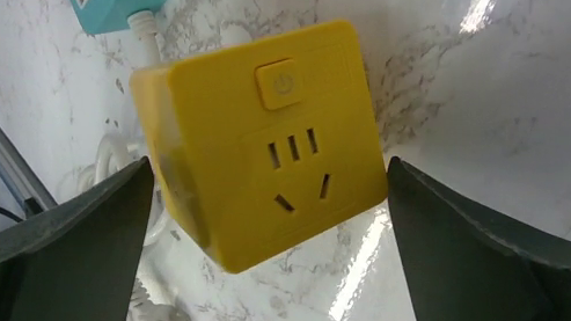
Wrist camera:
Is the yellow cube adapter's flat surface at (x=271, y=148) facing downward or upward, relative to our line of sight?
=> Down
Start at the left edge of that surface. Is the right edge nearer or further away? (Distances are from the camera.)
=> Further away
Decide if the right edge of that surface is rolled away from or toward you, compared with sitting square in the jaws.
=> Away
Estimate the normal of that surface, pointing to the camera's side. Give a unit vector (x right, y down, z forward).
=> [0.38, 0.18, -0.91]
